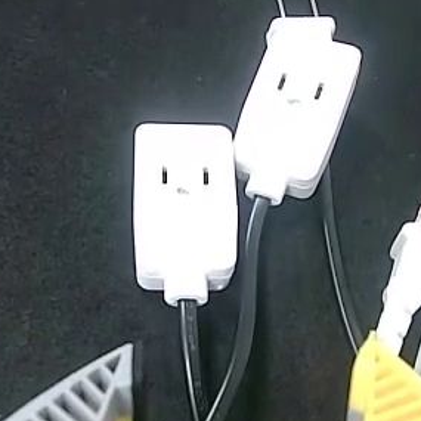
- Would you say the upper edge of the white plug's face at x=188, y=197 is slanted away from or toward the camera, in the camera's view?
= Away from the camera
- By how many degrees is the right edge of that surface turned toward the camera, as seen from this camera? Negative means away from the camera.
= -6
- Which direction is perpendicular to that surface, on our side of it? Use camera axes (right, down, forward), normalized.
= (0.12, -0.47, -0.88)
